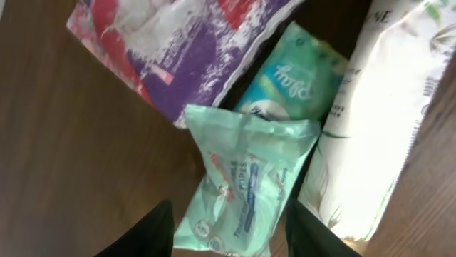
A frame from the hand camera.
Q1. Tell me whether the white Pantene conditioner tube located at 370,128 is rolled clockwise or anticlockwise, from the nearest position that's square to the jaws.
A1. Clockwise.

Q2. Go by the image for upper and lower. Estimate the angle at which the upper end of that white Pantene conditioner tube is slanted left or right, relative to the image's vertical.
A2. Right by 21 degrees.

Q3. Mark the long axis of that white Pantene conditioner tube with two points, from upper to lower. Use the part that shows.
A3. 418,0 and 330,236

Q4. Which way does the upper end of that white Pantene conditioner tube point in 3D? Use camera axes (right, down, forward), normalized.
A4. x=0.27, y=-0.95, z=-0.15

